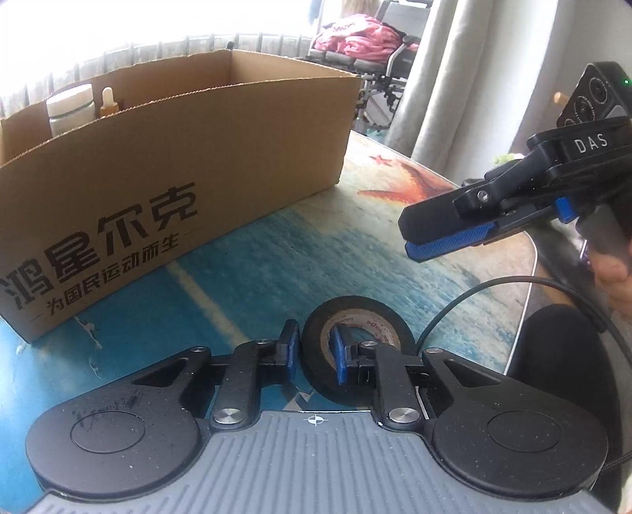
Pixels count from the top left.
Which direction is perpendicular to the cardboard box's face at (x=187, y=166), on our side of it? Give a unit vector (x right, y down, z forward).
(0.71, 0.57, -0.41)
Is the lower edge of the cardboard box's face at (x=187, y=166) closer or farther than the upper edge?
farther
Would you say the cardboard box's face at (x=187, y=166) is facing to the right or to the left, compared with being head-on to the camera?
right
